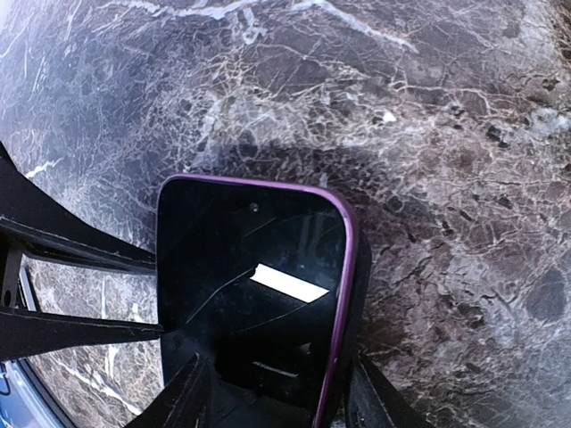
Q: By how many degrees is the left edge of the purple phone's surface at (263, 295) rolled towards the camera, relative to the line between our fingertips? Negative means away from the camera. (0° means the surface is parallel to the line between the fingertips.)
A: -25
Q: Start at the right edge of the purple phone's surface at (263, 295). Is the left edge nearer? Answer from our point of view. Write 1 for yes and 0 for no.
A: 0
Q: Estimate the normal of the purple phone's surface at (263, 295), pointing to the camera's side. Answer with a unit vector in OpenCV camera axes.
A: (-0.40, 0.04, -0.92)
